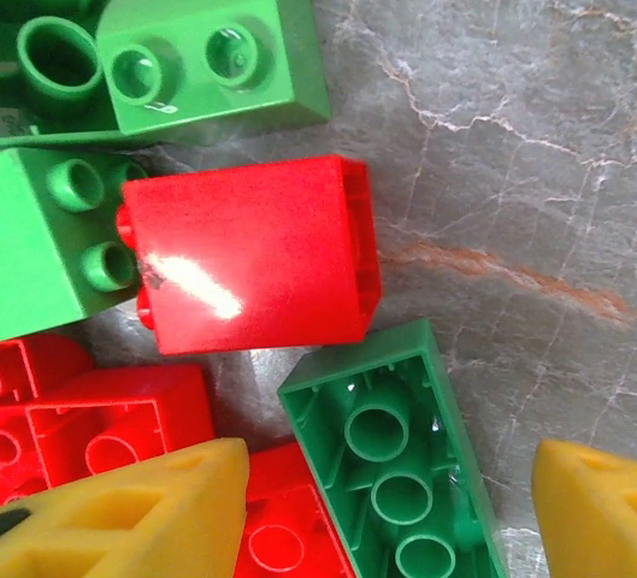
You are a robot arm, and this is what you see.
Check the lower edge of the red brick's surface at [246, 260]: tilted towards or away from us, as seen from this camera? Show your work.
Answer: Normal (right, down, forward): [-0.22, 0.23, -0.95]
Result: Away
